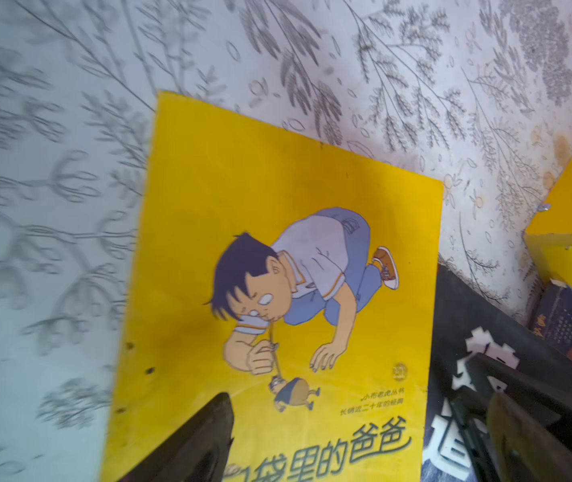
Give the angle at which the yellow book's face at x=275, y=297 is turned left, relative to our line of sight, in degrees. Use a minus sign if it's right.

-5

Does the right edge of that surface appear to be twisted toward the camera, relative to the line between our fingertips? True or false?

false

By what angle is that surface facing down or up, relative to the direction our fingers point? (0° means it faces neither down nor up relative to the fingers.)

up by 26 deg

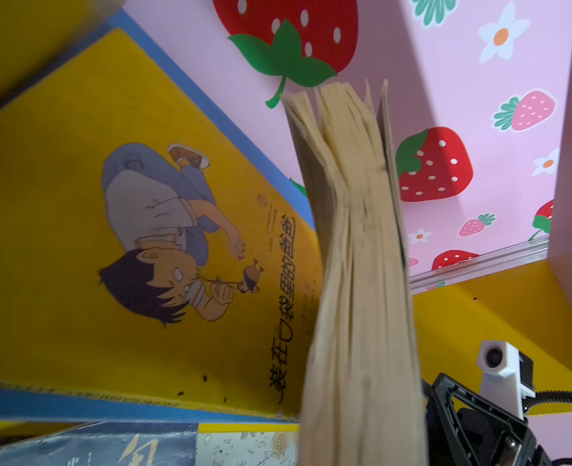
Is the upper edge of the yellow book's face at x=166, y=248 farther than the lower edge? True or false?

true

